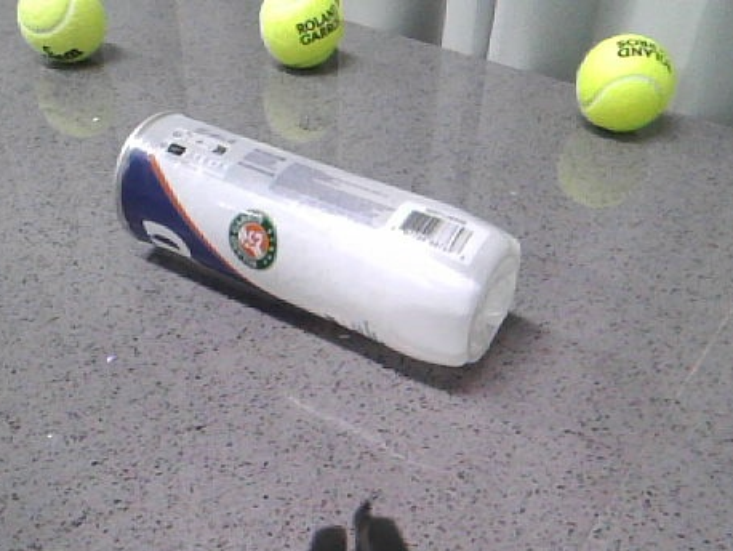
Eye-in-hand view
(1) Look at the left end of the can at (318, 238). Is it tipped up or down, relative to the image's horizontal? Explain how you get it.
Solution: Ends: left (119, 155); right (506, 316)
Result: Up.
